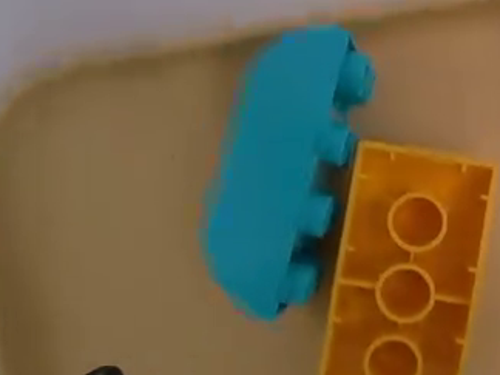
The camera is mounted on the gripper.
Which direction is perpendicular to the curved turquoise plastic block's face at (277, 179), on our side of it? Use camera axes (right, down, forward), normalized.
x=-0.27, y=-0.01, z=-0.96

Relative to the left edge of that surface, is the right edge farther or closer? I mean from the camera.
Closer.

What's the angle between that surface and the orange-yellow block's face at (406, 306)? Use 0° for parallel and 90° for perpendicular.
1 degree.

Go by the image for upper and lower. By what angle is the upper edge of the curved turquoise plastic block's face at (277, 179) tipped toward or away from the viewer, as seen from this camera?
2 degrees away from the viewer.

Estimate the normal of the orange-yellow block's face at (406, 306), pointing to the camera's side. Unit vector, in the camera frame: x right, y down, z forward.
x=-0.29, y=-0.02, z=-0.96

